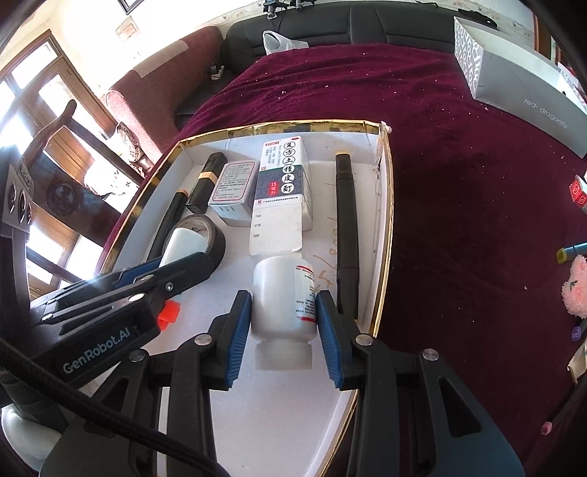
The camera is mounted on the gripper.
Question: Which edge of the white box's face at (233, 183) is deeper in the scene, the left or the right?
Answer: Left.

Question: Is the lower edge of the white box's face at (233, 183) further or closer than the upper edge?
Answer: Closer.

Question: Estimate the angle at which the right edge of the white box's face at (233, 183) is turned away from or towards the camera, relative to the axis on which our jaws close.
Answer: 16° towards.

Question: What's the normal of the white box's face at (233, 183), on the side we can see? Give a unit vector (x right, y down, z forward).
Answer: [-0.22, -0.47, -0.85]

